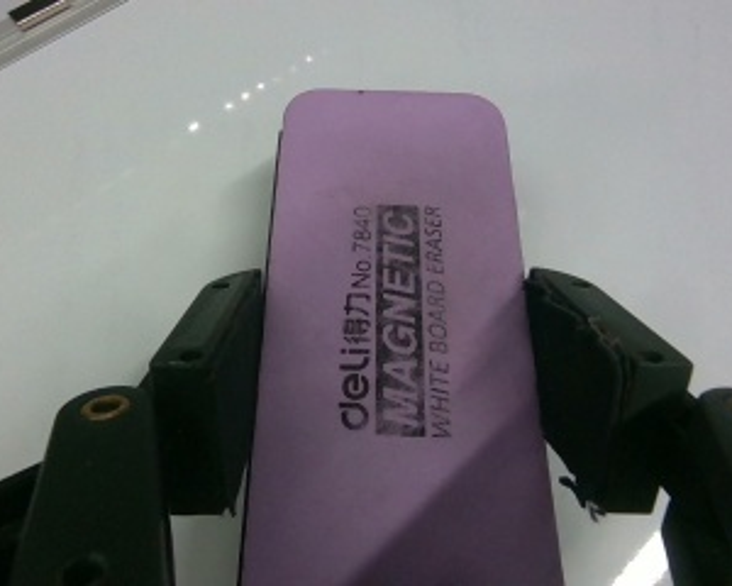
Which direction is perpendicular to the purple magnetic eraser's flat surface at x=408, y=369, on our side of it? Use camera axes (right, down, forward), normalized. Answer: x=0.05, y=-0.41, z=-0.91
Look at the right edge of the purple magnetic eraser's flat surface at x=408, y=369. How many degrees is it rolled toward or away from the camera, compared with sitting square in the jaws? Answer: Away by 1°.
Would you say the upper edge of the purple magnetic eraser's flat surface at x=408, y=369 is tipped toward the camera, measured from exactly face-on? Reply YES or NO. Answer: NO
